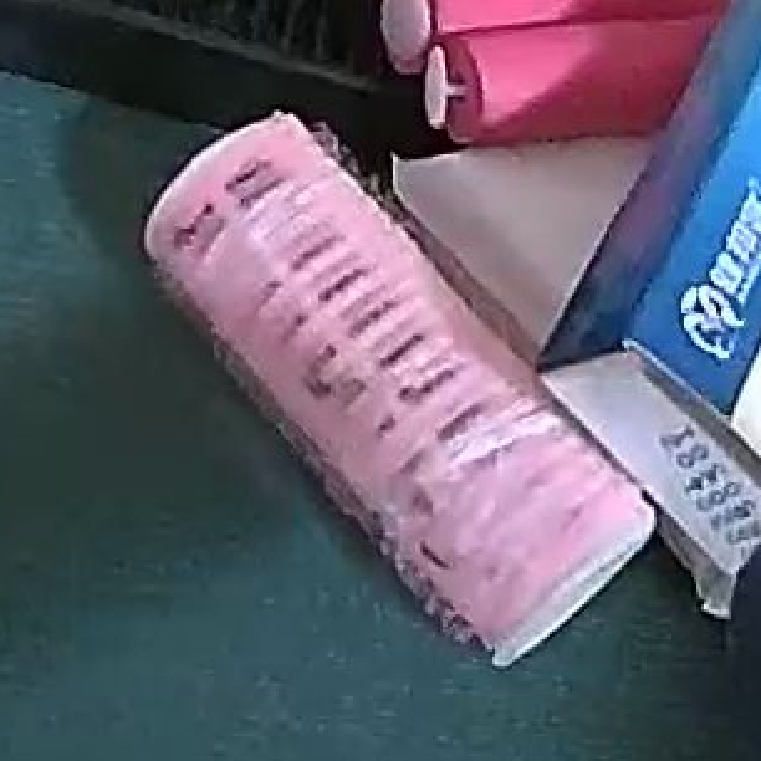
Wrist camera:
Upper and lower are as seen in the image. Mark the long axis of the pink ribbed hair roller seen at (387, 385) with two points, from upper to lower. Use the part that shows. (197, 159) and (579, 609)
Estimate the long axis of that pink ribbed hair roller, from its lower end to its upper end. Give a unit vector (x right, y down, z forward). x=-0.62, y=-0.73, z=0.29
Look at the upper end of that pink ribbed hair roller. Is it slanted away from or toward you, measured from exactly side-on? away
